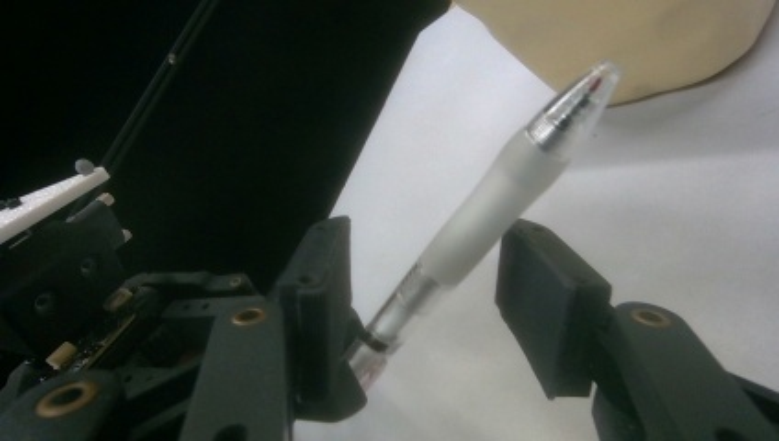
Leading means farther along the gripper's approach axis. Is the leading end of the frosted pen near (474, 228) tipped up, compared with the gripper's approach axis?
Nope

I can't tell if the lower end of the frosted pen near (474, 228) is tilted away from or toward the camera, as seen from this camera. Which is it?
Away from the camera

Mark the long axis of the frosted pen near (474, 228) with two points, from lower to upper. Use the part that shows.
(350, 372) and (613, 65)

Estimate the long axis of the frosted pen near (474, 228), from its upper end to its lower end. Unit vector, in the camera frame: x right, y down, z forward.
(-0.44, 0.67, 0.59)

